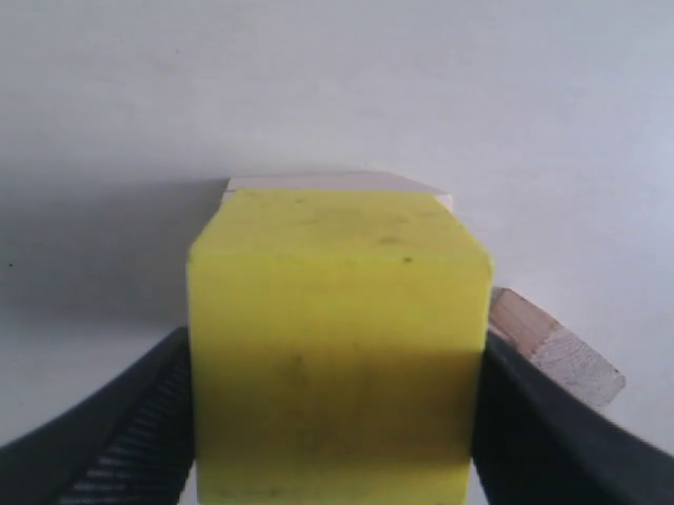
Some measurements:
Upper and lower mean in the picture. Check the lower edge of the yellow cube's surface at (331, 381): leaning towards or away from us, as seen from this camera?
Away from us
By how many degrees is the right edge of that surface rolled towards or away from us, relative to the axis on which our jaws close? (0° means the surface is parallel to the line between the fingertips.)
Away from us by 3°
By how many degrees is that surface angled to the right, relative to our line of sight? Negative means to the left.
3
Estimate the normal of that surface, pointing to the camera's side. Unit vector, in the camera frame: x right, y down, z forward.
x=0.06, y=0.28, z=-0.96
